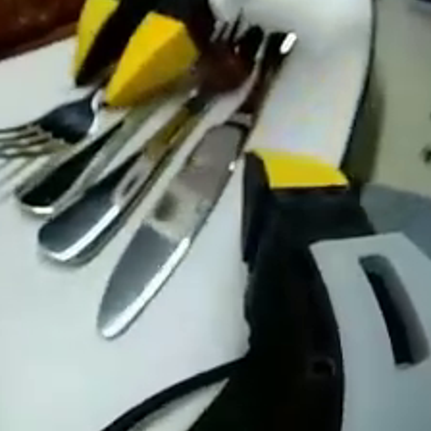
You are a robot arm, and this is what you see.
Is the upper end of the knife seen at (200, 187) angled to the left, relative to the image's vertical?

no

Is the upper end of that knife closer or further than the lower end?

further

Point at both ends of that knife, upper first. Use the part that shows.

(286, 31) and (88, 325)

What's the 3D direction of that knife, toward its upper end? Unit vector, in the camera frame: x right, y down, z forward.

[0.36, -0.65, 0.67]

